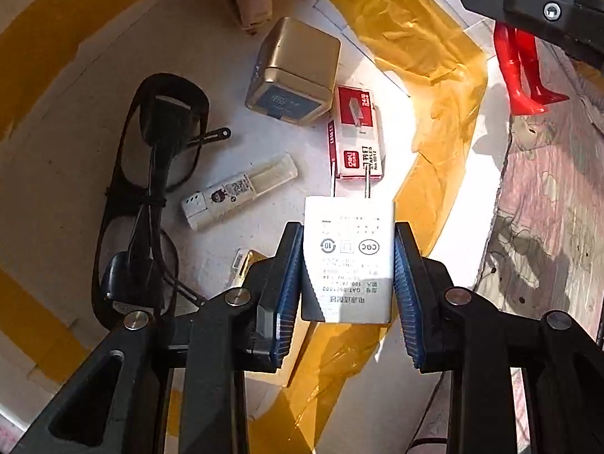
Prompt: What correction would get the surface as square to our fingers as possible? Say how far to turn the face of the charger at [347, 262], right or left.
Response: turn it 2 deg right

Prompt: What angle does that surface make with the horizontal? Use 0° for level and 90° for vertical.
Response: 33 deg

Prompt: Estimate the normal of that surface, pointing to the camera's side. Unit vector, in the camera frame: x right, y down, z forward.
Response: (-0.15, -0.01, -0.99)

